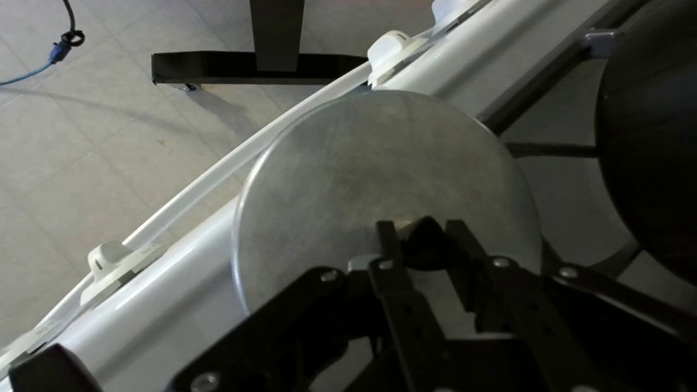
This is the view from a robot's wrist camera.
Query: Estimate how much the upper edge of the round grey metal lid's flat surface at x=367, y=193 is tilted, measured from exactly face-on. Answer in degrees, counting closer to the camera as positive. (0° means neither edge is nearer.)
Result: -6
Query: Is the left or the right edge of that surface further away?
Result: right
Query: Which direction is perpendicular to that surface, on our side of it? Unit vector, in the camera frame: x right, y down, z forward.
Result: (0.11, -0.10, -0.99)
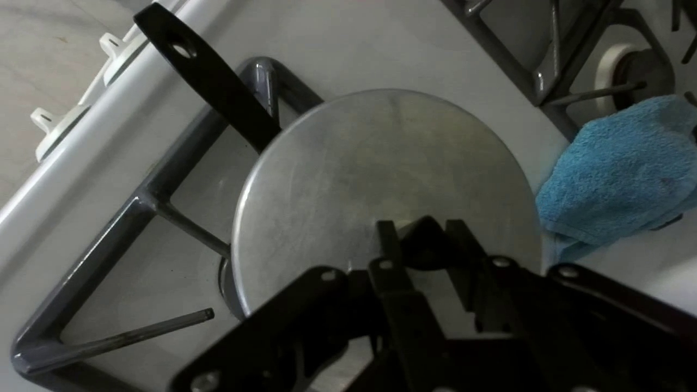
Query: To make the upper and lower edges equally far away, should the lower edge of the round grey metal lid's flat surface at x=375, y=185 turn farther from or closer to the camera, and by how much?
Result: turn it 7 deg farther from the camera
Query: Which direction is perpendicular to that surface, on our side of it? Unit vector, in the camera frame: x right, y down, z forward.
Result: (0.23, -0.10, -0.97)
